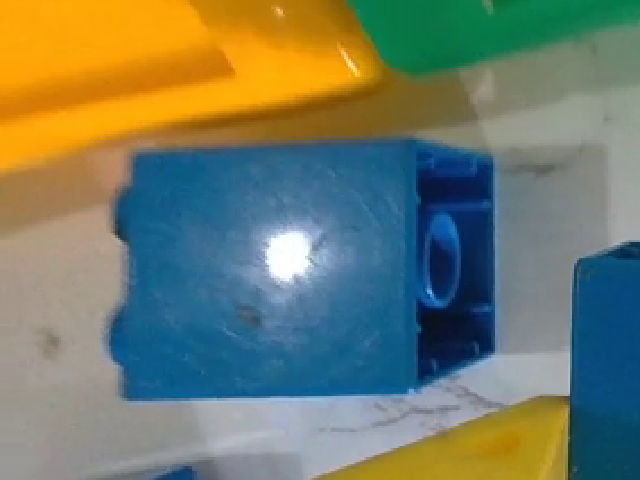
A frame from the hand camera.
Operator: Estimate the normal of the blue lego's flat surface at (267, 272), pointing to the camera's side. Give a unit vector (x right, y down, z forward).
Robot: x=-0.44, y=0.00, z=-0.90
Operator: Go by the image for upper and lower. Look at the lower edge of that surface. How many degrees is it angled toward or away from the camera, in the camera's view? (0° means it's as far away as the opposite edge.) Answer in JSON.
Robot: {"direction": "away", "degrees": 2}
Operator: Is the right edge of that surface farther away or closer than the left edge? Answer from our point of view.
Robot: closer
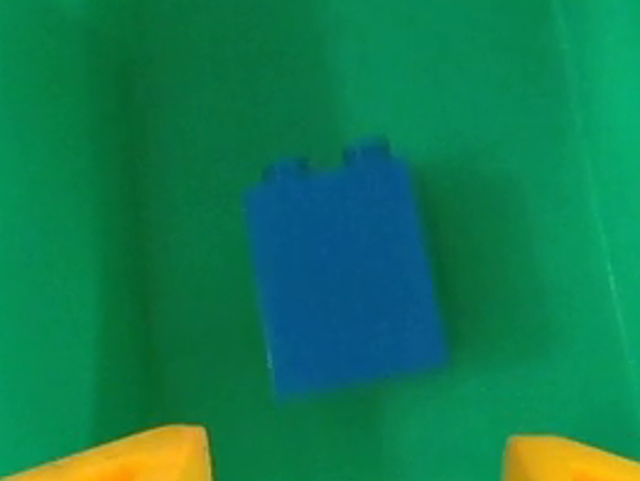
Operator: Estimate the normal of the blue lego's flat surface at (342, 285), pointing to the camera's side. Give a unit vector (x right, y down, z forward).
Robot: x=-0.15, y=-0.07, z=-0.99
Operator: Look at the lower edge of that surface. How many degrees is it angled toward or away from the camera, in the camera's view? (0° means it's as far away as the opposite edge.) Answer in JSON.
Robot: {"direction": "toward", "degrees": 1}
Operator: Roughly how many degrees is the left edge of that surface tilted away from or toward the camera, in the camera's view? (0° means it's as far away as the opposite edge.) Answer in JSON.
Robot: {"direction": "away", "degrees": 7}
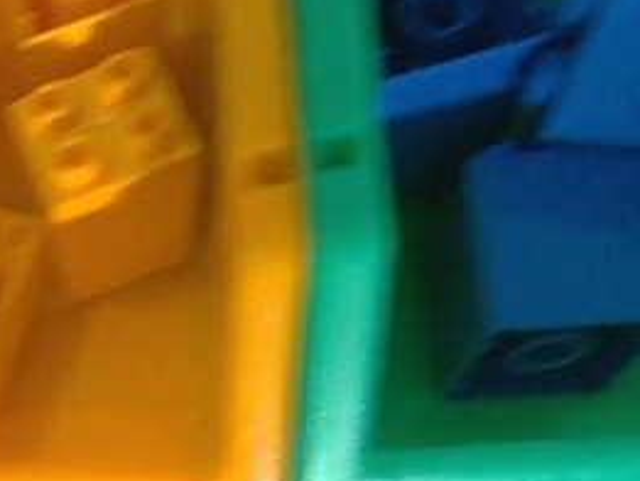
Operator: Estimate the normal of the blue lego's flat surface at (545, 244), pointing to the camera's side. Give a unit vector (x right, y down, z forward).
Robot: x=0.11, y=-0.54, z=-0.83
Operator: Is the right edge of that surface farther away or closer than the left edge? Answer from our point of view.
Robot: farther away
